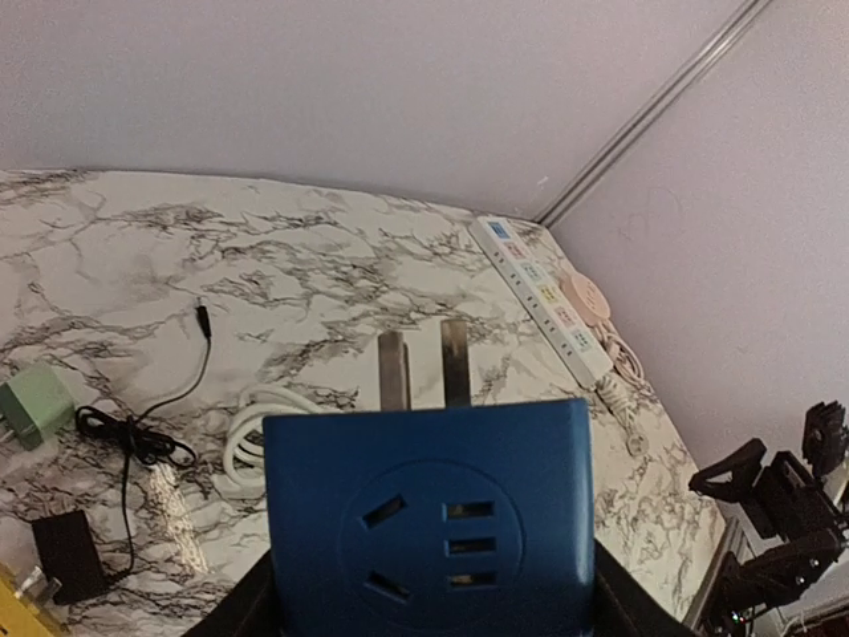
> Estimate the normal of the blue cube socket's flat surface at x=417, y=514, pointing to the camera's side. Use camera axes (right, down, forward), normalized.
(-0.03, -0.20, -0.98)
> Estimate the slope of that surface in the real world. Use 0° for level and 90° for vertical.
46°.
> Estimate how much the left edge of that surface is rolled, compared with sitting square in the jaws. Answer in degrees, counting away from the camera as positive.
0
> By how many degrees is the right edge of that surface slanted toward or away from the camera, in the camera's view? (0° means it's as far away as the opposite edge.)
3° toward the camera.
